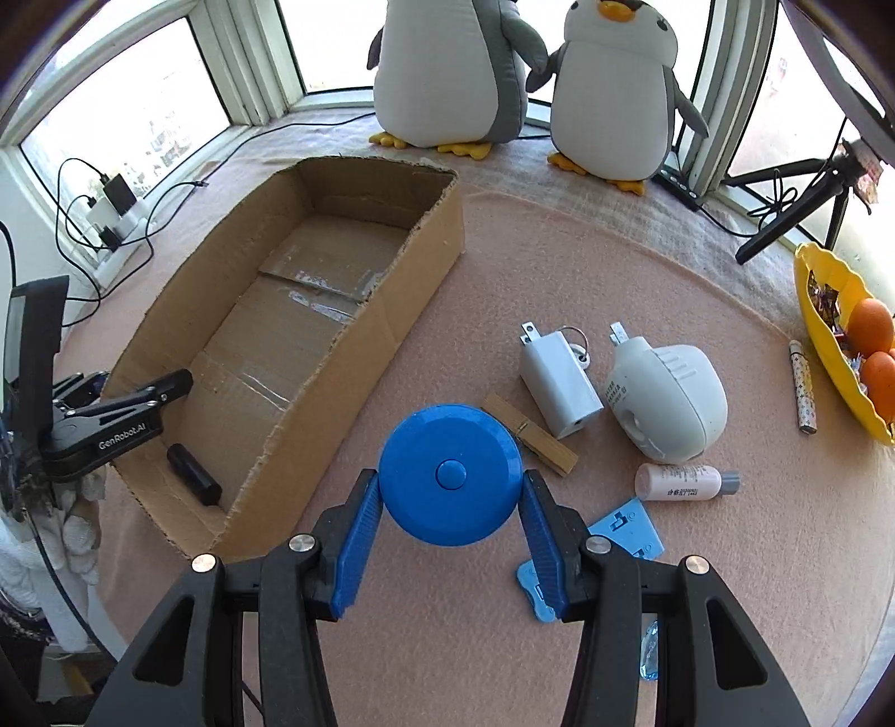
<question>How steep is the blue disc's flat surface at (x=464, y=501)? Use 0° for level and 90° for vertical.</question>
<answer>13°</answer>
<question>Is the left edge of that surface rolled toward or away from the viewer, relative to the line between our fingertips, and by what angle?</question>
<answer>away by 2°</answer>
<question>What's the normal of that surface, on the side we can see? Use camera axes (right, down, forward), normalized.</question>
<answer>[-0.03, -0.25, -0.97]</answer>
